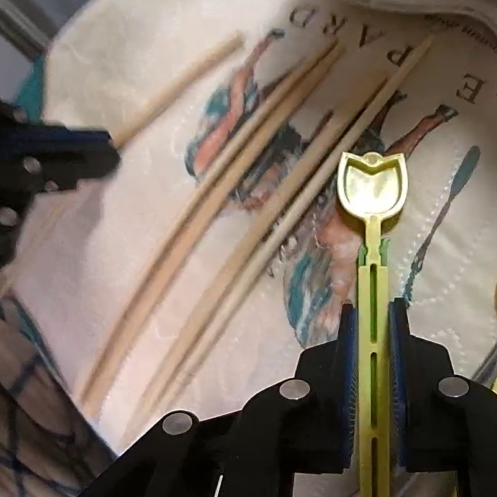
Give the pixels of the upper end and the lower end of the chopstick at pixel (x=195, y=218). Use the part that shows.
(x=336, y=40) and (x=86, y=414)

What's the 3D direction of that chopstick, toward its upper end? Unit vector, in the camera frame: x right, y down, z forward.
[0.57, -0.81, -0.09]

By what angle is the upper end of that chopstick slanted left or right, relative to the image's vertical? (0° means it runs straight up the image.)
right by 34 degrees

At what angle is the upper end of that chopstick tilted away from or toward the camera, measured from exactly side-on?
toward the camera by 9 degrees

